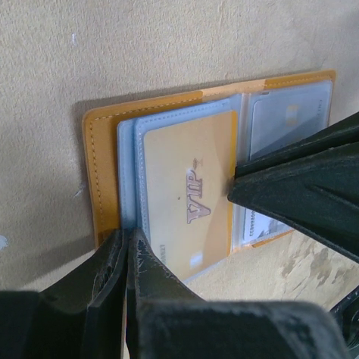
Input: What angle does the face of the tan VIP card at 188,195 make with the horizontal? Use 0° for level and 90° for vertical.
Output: 2 degrees
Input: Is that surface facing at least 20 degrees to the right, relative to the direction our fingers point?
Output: Yep
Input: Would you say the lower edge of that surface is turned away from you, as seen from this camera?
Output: Yep
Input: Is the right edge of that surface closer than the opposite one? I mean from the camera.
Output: Nope
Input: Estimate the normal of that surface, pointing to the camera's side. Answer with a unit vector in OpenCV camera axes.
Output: [0.61, 0.30, -0.73]
